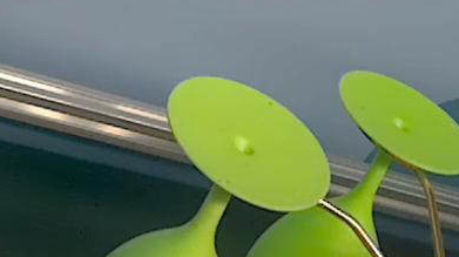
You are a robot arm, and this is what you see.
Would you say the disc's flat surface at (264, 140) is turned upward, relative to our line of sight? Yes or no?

yes

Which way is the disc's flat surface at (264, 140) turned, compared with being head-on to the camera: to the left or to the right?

to the right

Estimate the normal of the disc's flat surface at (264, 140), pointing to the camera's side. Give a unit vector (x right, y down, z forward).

(0.42, -0.73, -0.54)

